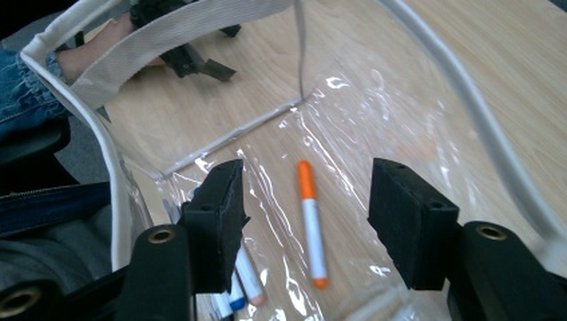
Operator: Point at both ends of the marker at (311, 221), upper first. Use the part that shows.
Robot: (303, 160) and (320, 288)
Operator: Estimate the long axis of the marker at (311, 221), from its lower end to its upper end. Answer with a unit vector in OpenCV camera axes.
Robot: (-0.09, -0.91, 0.39)
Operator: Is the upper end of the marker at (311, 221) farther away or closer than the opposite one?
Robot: Farther away.
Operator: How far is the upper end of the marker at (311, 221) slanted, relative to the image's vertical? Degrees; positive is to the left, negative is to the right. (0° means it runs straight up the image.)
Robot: 7
